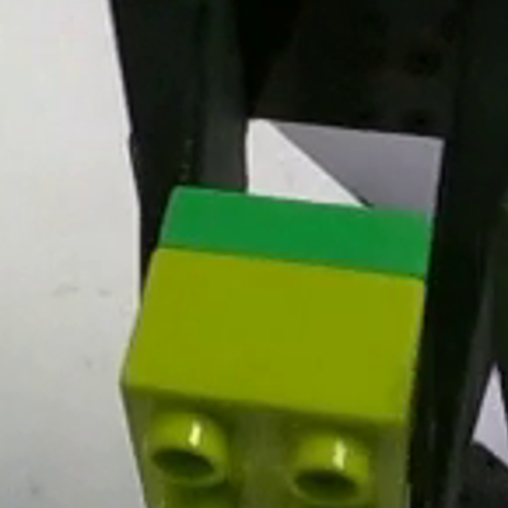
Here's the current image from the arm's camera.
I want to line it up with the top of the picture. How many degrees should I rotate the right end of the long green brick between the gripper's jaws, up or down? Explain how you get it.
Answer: Ends: right (x=429, y=246); left (x=164, y=215)
Result: turn it 7 degrees up
